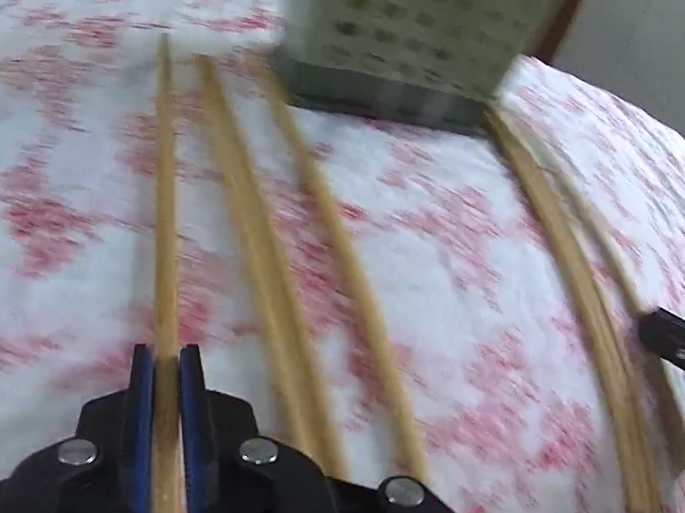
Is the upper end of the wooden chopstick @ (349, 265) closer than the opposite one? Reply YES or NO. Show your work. Ends: upper (252, 55); lower (420, 484)
Axis, lower to upper (right, down, forward): (-0.33, -0.80, 0.50)
Result: NO
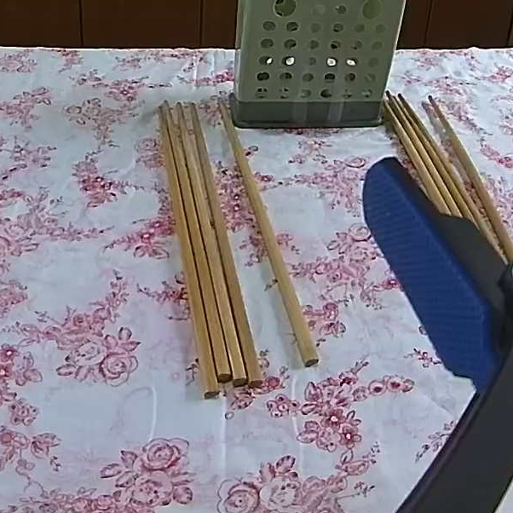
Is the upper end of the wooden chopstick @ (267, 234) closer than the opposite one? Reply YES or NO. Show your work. Ends: upper (220, 102); lower (311, 365)
Axis, lower to upper (right, down, forward): (-0.22, -0.72, 0.66)
Result: NO
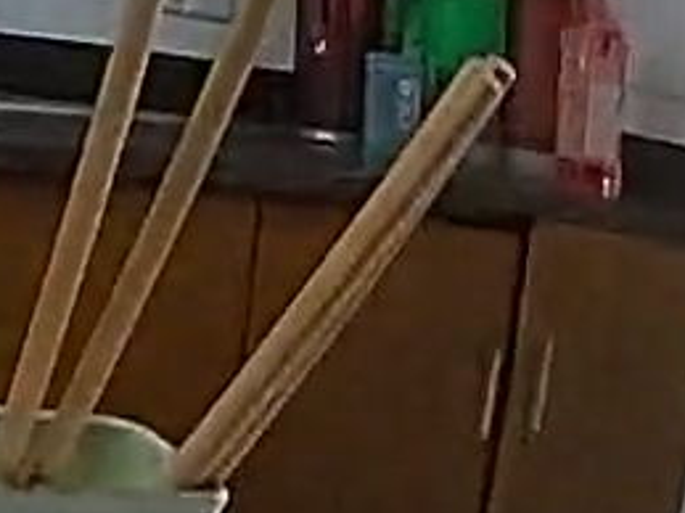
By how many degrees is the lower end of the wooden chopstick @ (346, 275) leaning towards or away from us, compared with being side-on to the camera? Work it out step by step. Ends: lower (186, 491); upper (495, 54)
Axis, upper to lower (right, down, forward): (-0.60, 0.79, 0.16)
Result: Away from us by 10 degrees
